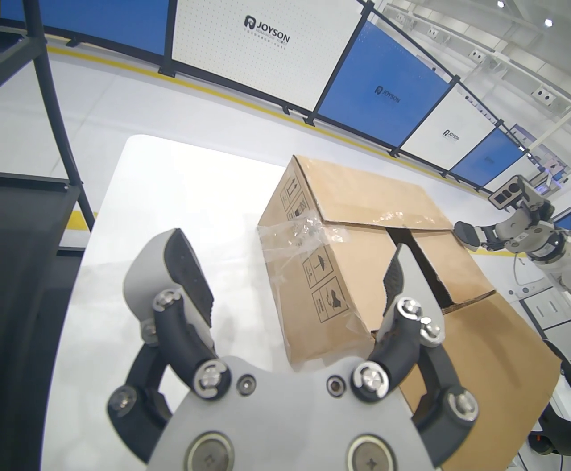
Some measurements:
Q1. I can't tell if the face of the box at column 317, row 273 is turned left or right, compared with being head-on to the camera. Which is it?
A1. Left

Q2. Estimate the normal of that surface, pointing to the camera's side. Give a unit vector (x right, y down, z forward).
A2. [-0.88, -0.04, -0.48]

